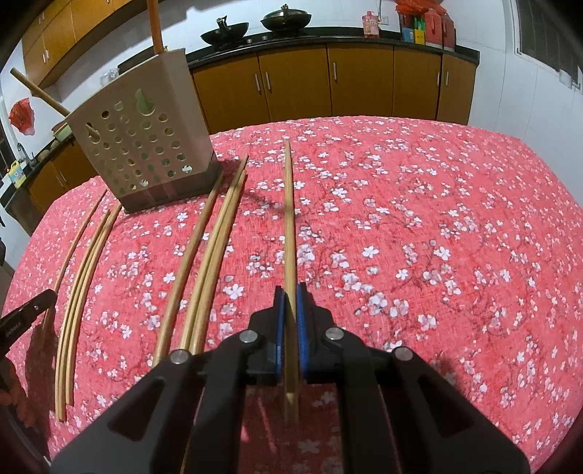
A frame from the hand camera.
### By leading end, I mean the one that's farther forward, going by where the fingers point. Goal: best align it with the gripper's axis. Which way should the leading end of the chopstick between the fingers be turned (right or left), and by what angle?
Turn it right by 1 deg

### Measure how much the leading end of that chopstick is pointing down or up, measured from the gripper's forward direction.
Up by 35 deg

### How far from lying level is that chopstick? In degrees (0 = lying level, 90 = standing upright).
0 deg

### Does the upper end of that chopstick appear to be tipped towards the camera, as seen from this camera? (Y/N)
N

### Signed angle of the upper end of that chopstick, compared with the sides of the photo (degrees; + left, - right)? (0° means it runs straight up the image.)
1

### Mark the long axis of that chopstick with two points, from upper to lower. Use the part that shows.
(288, 140) and (293, 424)

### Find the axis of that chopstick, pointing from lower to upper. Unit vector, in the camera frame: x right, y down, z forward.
x=-0.02, y=-0.76, z=0.65

